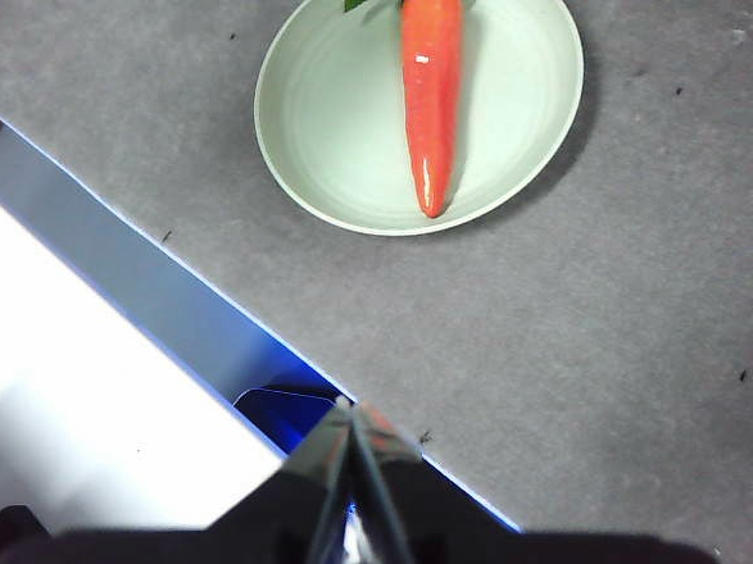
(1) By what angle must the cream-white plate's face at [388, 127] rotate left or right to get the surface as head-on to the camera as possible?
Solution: turn it right by 16 deg
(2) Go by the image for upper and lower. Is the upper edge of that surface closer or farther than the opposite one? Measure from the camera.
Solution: farther
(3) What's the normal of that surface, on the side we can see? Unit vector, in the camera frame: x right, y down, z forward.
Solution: x=-0.24, y=-0.33, z=-0.91
